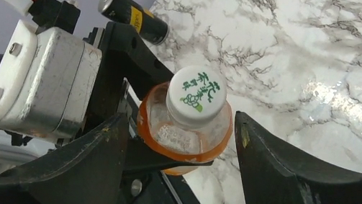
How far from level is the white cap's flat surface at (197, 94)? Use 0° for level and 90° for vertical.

47°.

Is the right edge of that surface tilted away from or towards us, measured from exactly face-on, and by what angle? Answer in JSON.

{"direction": "away", "degrees": 5}

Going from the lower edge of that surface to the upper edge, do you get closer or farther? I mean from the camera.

Farther.

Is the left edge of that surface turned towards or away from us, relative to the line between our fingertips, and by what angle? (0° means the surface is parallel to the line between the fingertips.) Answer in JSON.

{"direction": "towards", "degrees": 4}

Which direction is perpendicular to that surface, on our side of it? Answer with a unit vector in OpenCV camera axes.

x=0.02, y=-0.25, z=-0.97

